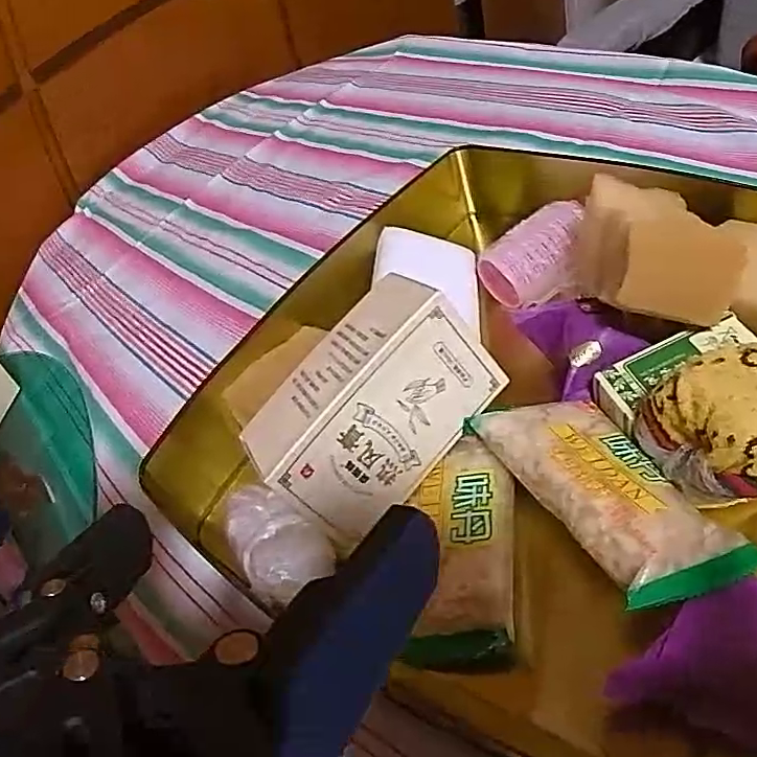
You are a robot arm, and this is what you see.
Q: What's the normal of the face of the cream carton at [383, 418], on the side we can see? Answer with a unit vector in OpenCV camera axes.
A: (0.34, 0.24, -0.91)
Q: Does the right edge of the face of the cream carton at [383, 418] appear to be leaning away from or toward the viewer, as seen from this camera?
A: Away
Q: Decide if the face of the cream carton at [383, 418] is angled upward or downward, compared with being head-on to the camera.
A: Down
